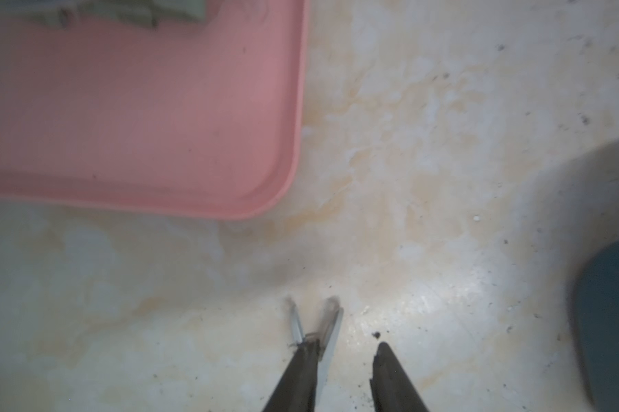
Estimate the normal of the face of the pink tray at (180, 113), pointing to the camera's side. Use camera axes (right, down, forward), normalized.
(-0.01, 0.09, -1.00)

